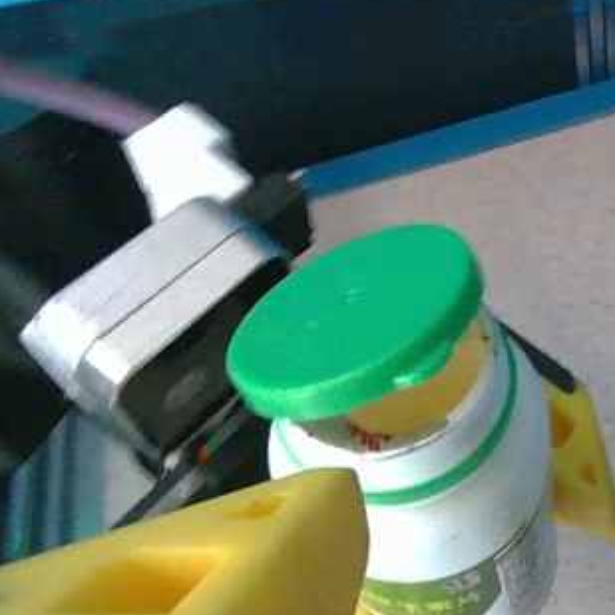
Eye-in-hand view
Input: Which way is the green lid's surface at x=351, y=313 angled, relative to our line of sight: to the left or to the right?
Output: Left.
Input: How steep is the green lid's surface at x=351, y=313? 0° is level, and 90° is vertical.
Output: 13°.
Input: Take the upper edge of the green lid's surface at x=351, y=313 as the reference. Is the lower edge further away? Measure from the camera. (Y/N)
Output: N
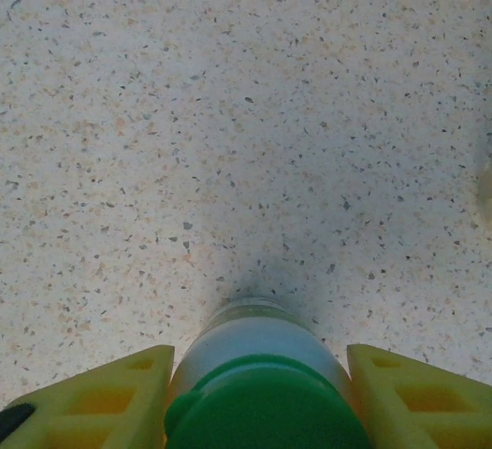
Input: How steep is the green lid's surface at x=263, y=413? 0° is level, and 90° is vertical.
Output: 3°.
